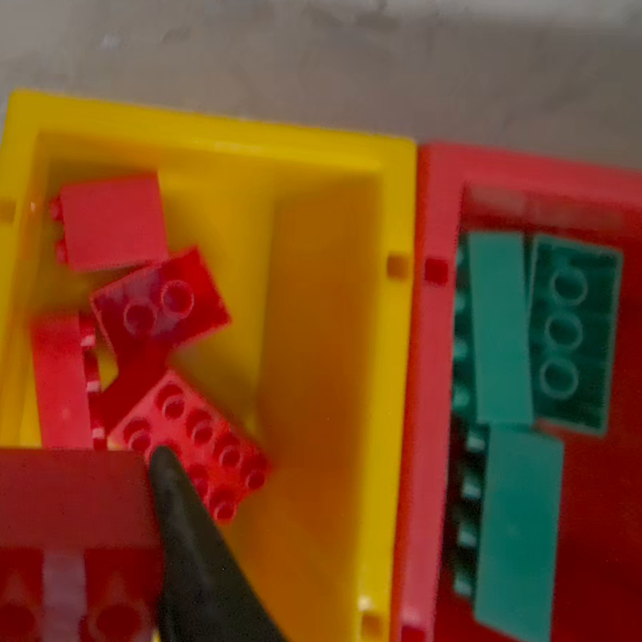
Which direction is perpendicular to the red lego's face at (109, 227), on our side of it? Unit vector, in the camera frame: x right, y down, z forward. [0.42, 0.14, -0.90]
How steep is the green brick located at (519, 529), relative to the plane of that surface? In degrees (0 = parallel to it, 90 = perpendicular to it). 1 deg
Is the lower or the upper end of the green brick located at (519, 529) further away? lower
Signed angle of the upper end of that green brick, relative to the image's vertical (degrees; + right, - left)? 4
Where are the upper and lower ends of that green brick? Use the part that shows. (526, 429) and (511, 640)
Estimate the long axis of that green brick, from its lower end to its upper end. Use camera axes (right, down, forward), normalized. [0.15, -0.99, -0.07]
